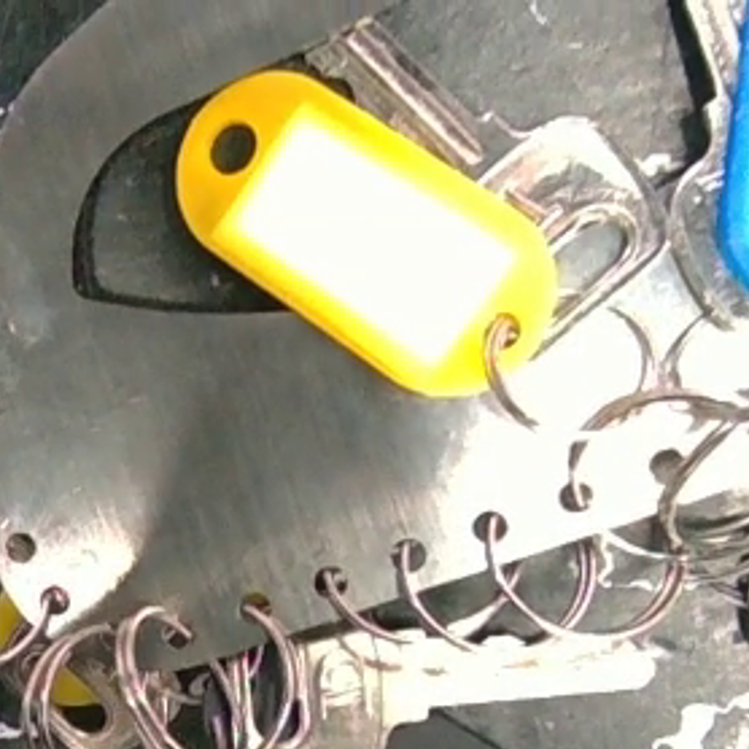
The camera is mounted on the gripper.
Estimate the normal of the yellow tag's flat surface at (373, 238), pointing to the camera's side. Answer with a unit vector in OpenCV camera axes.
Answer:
[-0.12, -0.06, -0.99]
